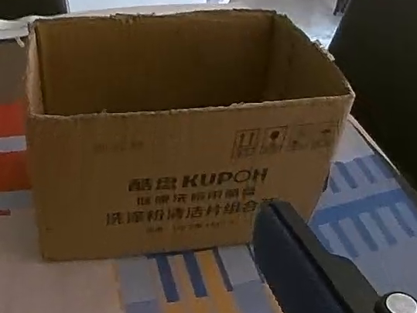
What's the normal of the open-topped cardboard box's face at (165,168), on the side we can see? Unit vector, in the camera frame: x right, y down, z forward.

x=0.24, y=0.66, z=-0.71

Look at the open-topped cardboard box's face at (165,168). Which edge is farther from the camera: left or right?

Right.

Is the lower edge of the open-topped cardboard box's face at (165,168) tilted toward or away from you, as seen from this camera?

Away.

